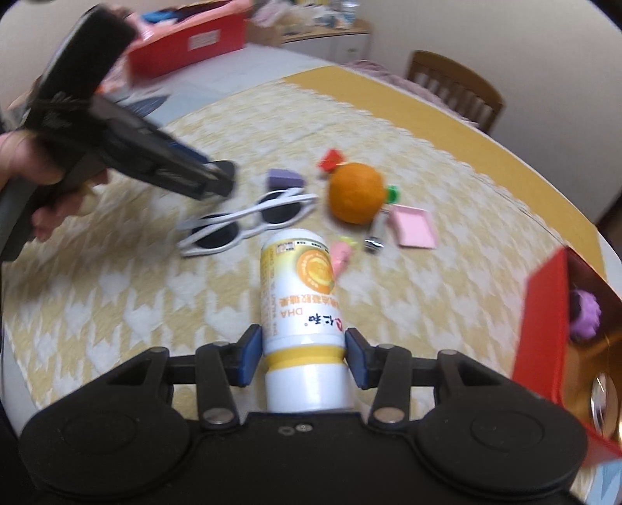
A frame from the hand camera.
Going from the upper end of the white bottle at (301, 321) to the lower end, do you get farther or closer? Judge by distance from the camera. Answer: Closer
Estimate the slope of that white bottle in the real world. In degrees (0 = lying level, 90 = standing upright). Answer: 1°
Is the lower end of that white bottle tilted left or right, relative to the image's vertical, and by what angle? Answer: 5° right
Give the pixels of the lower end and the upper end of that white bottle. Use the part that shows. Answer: (309, 414) and (293, 228)
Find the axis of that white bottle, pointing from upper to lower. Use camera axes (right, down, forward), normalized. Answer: [0.09, 0.82, -0.57]
